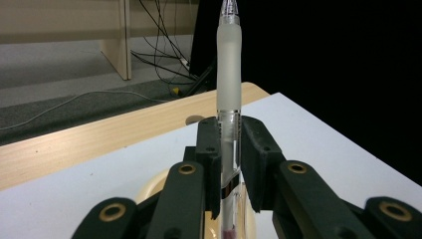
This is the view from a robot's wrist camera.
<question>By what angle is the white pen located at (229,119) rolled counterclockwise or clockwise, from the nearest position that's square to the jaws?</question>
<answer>0 deg</answer>
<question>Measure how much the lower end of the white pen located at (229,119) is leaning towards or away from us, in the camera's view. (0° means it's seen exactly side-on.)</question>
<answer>Towards us by 1 deg</answer>
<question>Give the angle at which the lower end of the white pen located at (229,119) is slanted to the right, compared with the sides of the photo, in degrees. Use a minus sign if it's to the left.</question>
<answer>1</answer>
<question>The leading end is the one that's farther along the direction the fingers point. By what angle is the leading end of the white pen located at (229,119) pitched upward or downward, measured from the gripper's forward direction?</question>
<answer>Upward by 72 deg</answer>
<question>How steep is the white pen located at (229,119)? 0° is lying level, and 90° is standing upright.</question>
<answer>50 deg</answer>
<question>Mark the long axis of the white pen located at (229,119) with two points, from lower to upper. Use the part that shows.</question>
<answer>(230,238) and (228,0)</answer>
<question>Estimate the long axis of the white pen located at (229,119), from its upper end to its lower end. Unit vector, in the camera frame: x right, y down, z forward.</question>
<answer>x=0.01, y=1.00, z=-0.01</answer>
